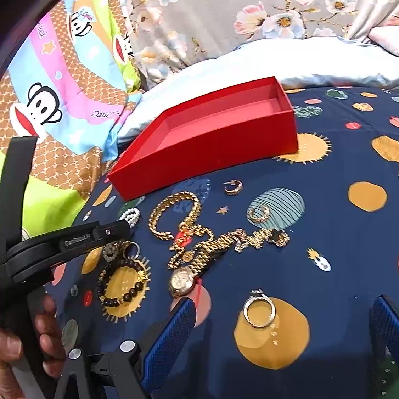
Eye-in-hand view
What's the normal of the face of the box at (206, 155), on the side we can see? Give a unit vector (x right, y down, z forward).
(-0.13, 0.68, -0.72)
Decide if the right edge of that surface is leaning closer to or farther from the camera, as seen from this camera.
Closer
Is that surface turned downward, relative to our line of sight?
Yes
